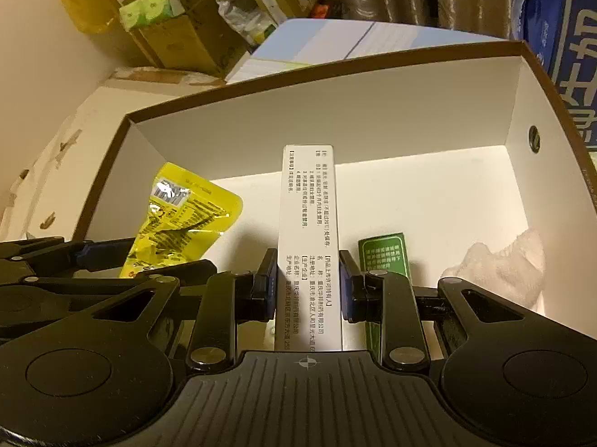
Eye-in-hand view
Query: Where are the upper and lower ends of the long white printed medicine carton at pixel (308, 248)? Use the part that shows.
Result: (312, 144) and (305, 351)
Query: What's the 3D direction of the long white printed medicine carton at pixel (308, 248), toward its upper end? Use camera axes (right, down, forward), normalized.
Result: x=0.04, y=-0.90, z=0.43
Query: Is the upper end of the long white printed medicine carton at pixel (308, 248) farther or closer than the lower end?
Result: Farther.
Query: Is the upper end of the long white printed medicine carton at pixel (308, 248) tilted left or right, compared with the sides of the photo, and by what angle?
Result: Right by 2°.
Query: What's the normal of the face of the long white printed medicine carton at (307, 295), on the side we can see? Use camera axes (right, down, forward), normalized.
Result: x=-0.05, y=-0.40, z=-0.92
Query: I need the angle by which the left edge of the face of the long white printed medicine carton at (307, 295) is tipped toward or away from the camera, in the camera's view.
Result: Away by 2°.
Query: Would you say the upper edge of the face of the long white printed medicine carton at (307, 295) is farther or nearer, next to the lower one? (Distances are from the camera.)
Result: Farther.
